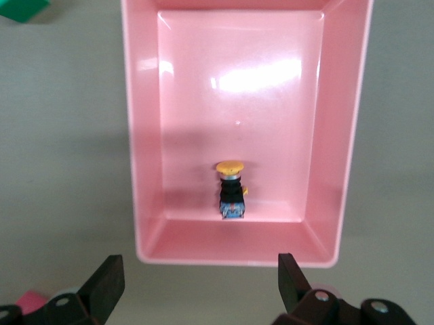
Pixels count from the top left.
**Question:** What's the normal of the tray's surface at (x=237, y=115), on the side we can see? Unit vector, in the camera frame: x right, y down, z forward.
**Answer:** (-0.04, 0.24, -0.97)

